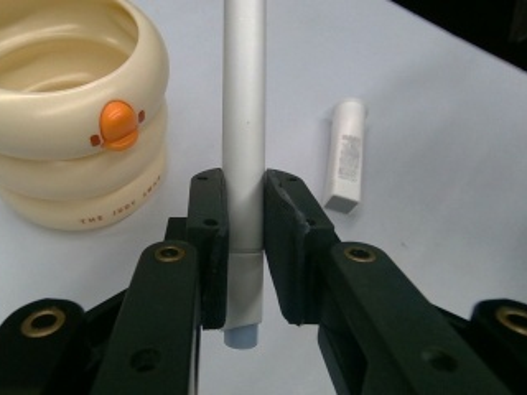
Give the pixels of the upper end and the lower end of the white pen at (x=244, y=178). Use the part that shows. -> (x=246, y=0) and (x=242, y=348)
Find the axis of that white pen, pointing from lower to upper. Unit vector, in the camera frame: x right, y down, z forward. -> (0.02, -0.99, -0.11)
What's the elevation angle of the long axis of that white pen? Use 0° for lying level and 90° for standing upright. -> 38°
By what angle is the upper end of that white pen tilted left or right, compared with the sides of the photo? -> Right by 1°
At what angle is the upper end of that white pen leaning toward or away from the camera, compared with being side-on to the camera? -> Toward the camera by 4°
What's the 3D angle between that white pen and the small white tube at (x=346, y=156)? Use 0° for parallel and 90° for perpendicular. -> 40°
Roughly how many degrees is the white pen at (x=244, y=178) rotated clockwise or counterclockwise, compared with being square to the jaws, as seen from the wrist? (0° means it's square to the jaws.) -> 0°
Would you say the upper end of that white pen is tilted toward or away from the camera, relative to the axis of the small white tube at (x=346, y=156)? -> Toward the camera
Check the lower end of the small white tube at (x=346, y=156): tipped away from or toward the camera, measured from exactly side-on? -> Toward the camera
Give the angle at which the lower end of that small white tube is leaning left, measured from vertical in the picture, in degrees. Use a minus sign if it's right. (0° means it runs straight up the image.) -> 5
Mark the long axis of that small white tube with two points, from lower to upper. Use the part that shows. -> (x=340, y=212) and (x=351, y=97)
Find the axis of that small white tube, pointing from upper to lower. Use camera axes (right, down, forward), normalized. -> (-0.19, 0.83, -0.53)
